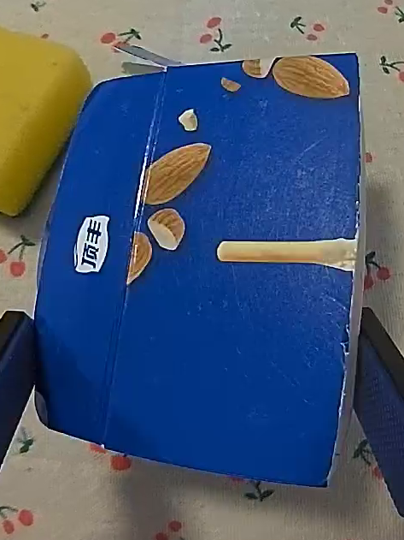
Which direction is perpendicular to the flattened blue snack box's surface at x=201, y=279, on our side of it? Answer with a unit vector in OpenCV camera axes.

(-0.32, -0.24, -0.92)

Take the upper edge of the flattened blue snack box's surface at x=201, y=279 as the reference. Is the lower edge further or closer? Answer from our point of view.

Closer.

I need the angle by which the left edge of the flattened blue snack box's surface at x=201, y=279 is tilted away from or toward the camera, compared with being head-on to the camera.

19 degrees away from the camera.

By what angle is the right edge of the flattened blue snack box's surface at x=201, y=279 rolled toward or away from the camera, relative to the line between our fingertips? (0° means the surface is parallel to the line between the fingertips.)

20 degrees toward the camera.

